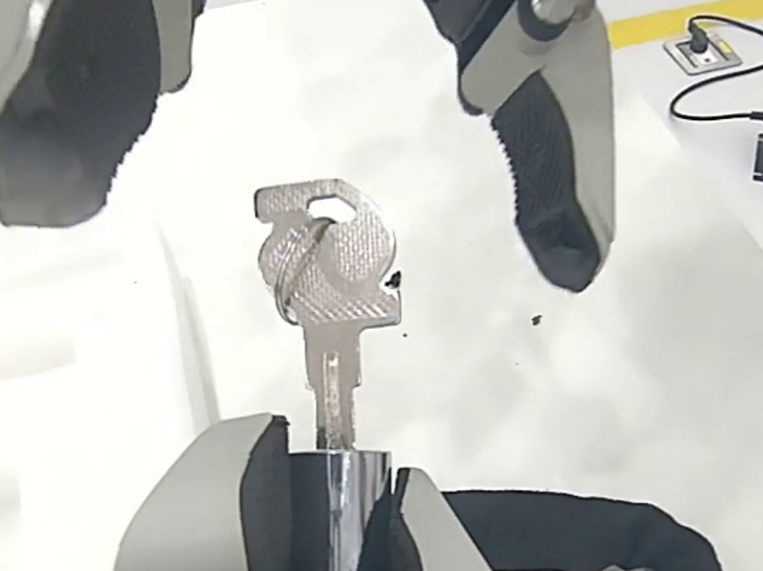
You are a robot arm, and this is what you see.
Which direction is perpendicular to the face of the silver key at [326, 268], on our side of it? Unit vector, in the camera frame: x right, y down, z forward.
(0.03, -0.24, -0.97)
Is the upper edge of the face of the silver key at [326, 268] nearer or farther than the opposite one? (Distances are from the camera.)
farther
